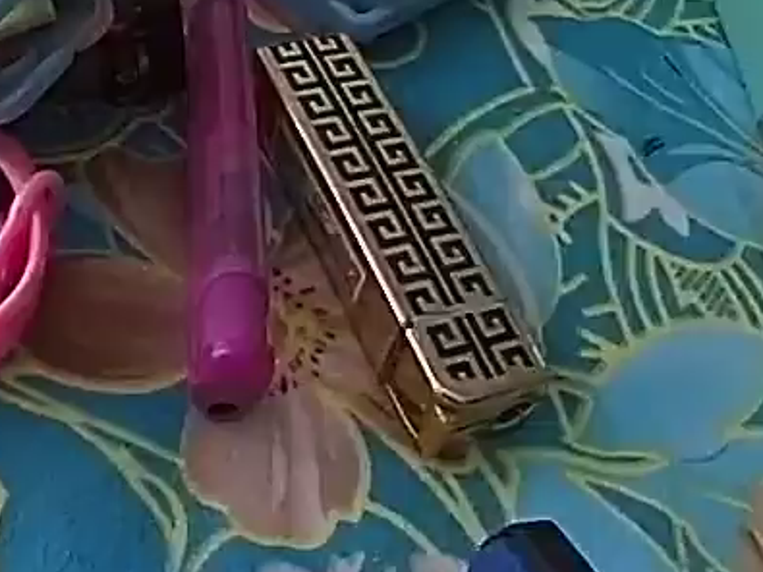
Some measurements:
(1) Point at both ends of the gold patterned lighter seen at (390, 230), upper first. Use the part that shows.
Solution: (292, 31) and (479, 433)
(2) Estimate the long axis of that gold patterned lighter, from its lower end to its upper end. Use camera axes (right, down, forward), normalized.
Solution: (-0.36, -0.80, 0.47)
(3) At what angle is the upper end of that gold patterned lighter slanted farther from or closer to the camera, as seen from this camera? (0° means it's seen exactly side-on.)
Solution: 32° farther
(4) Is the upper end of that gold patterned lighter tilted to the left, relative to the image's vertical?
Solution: yes
